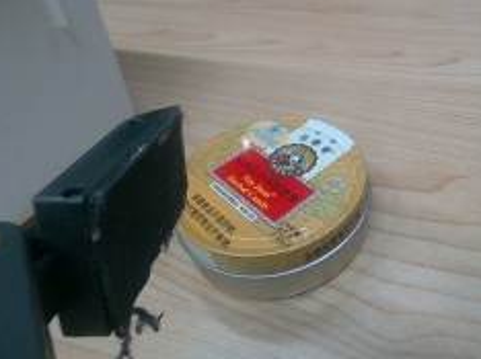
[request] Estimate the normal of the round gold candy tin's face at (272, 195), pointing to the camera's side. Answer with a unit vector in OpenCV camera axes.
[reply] x=-0.19, y=-0.72, z=-0.67
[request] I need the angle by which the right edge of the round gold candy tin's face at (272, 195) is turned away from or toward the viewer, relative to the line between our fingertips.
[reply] toward by 6 degrees
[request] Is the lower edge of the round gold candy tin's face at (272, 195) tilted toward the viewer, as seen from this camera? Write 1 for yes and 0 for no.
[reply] 1
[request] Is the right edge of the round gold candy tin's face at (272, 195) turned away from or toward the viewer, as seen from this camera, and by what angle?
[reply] toward by 12 degrees
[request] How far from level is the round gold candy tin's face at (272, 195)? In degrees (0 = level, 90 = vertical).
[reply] 1 degree
